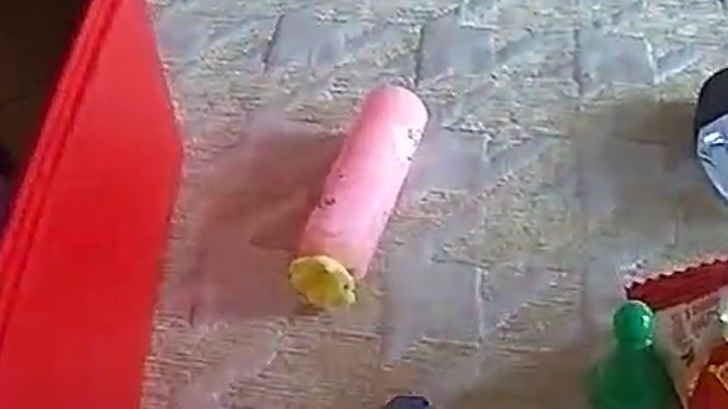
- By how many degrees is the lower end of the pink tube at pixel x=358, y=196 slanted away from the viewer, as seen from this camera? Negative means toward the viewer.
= -39
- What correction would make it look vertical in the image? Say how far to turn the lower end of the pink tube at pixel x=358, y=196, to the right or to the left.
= turn it 24° to the right
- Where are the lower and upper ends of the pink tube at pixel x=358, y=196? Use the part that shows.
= x=311, y=304 and x=407, y=89
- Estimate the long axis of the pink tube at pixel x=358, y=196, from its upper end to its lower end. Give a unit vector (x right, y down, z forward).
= (-0.32, 0.72, -0.62)
